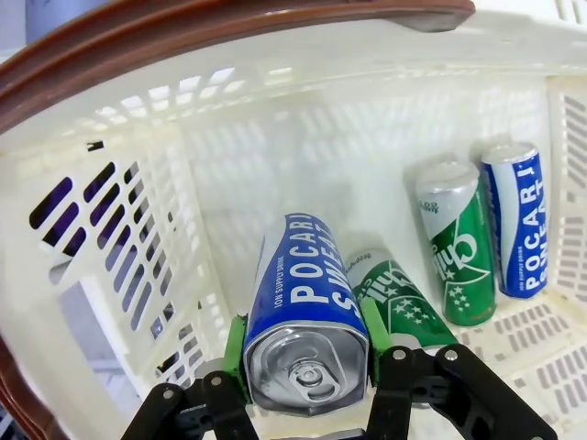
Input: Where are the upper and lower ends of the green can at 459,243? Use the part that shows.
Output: 441,161 and 471,325
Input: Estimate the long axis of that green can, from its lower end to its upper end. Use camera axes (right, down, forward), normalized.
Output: x=-0.36, y=-0.90, z=-0.25
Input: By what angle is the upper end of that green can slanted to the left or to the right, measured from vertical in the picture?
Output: left by 10 deg
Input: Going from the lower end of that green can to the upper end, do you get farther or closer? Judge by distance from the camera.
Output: closer
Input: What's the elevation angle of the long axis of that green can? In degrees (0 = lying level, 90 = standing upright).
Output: 3 deg
